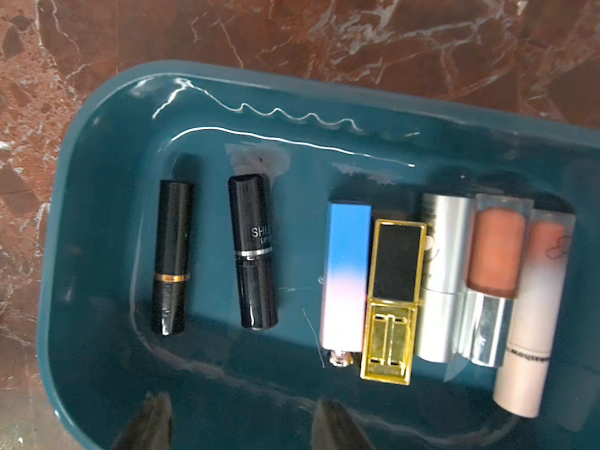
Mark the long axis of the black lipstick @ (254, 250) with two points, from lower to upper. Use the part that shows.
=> (261, 329) and (247, 174)
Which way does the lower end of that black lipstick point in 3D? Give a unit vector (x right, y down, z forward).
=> [0.08, 0.98, 0.16]
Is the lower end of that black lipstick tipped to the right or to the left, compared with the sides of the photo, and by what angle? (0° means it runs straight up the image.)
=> right by 5°
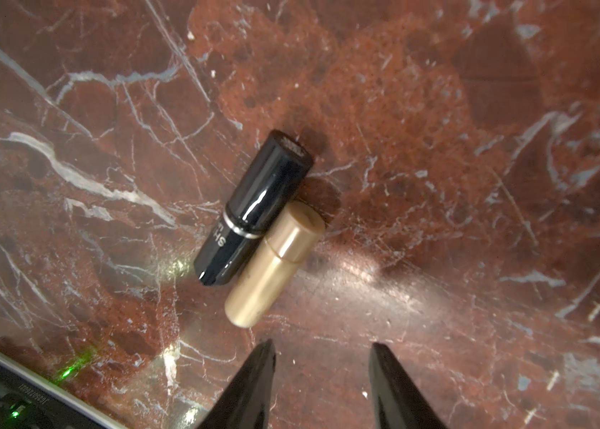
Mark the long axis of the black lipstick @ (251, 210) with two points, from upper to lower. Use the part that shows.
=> (295, 141) and (204, 284)
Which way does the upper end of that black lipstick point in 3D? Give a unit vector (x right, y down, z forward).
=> [0.56, -0.71, -0.42]
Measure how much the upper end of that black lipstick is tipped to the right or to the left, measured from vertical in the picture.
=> right by 33°
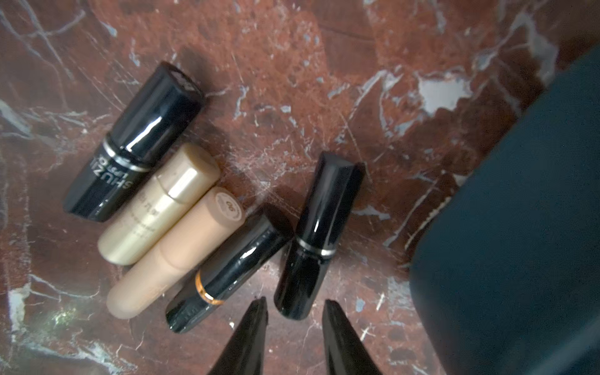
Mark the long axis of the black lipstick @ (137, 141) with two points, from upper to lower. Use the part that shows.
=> (186, 75) and (80, 217)
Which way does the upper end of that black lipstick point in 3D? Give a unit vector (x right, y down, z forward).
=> [0.74, -0.64, -0.21]
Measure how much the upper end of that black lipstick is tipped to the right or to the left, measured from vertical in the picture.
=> right by 37°
